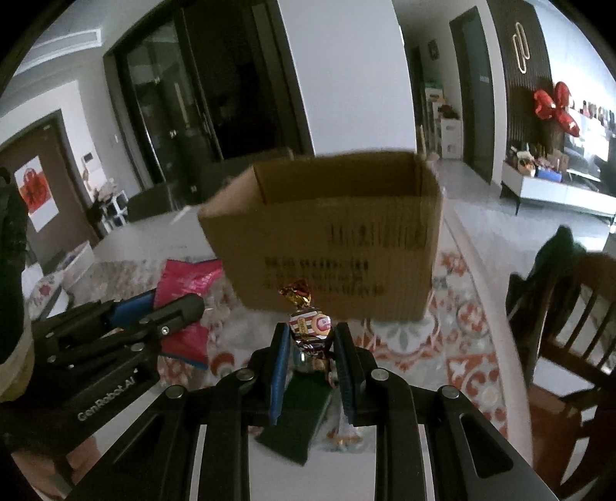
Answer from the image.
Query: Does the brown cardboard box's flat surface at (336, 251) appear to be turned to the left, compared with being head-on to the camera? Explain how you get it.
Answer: Normal (right, down, forward): (-0.26, 0.63, -0.73)
Result: yes
